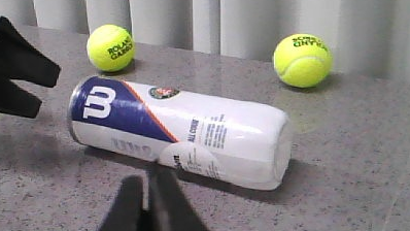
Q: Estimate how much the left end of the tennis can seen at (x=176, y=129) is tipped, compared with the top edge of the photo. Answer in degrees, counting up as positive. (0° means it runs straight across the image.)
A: 13
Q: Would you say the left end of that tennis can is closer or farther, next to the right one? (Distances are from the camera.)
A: Farther
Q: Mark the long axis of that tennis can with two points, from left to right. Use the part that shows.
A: (x=69, y=105) and (x=289, y=155)
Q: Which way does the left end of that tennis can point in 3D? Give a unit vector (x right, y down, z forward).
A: (-0.92, -0.18, 0.35)
